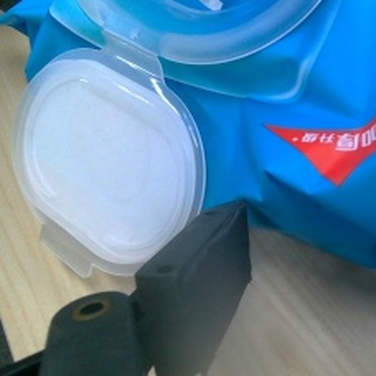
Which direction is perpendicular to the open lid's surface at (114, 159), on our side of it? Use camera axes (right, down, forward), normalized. (-0.68, 0.01, -0.73)
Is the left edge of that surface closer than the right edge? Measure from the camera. Nope.
